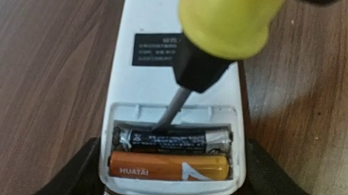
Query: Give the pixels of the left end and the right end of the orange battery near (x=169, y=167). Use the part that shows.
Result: (x=109, y=162) and (x=228, y=167)
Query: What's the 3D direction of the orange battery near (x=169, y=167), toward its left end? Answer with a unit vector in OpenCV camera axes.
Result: (-1.00, -0.05, -0.03)
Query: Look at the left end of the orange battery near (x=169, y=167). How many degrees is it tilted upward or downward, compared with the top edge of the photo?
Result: Upward by 2°.
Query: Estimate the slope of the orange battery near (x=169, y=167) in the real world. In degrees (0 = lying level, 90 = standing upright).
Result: 25°.
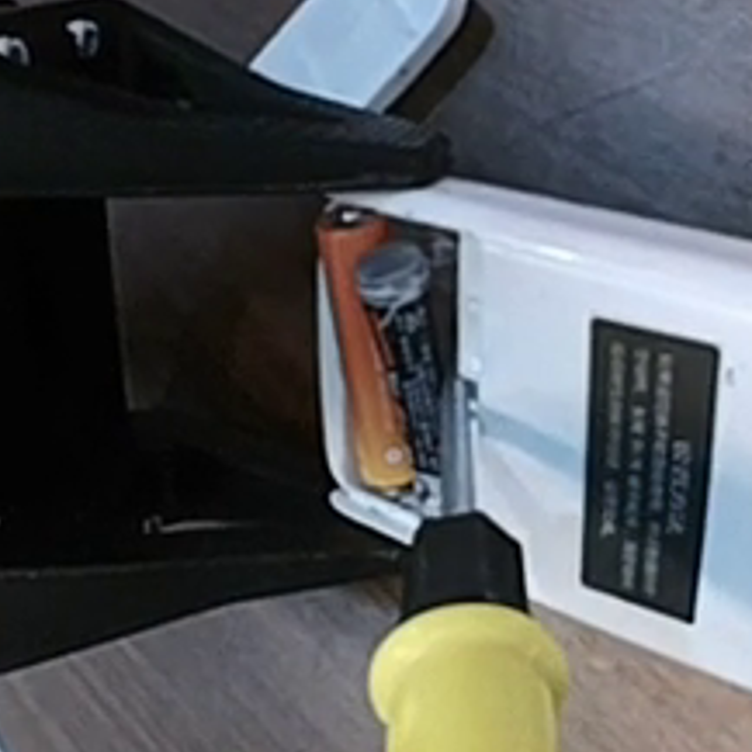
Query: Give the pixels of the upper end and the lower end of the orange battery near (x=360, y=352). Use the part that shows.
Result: (x=333, y=209) and (x=389, y=493)
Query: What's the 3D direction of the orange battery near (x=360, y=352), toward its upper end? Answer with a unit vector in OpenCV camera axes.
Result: (-0.18, -0.93, -0.33)
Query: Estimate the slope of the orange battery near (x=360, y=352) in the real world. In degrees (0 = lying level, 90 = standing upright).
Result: 25°.
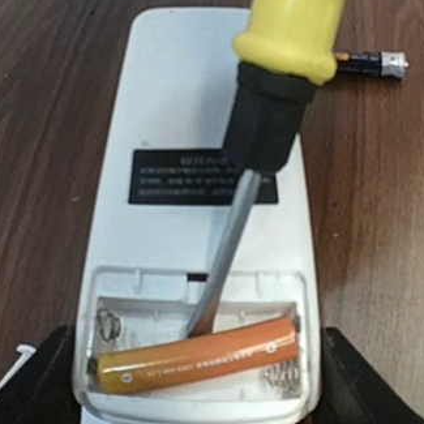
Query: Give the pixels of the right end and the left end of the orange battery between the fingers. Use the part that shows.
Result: (x=297, y=335) and (x=96, y=376)
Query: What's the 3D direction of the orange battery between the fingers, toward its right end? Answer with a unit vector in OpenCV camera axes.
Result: (0.97, -0.20, 0.12)
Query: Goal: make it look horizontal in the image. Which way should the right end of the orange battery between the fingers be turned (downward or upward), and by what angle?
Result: Turn it downward by 12°.
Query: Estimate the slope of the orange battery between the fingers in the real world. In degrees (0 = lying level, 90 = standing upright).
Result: 12°.
